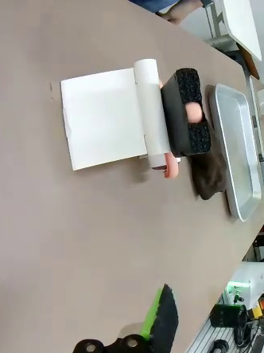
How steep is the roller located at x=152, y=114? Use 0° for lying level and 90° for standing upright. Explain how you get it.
Ends: upper x=143, y=59; lower x=163, y=169
Axis, lower to upper (right, down, forward): x=-0.23, y=-0.97, z=-0.05
Up: x=0.77, y=-0.14, z=-0.62
Result: 1 degree
